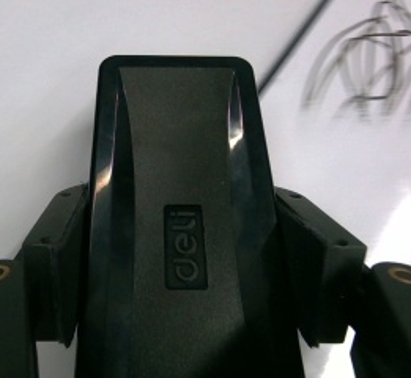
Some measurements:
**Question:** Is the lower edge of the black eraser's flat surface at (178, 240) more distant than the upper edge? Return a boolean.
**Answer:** false

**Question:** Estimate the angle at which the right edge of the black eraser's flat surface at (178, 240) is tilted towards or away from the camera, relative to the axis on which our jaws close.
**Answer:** 2 degrees away

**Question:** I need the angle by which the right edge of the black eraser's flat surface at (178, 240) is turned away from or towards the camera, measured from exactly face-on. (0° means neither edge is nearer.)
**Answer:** 8 degrees away

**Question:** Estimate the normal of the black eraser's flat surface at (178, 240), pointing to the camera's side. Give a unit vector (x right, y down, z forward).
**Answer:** x=0.19, y=-0.42, z=-0.89

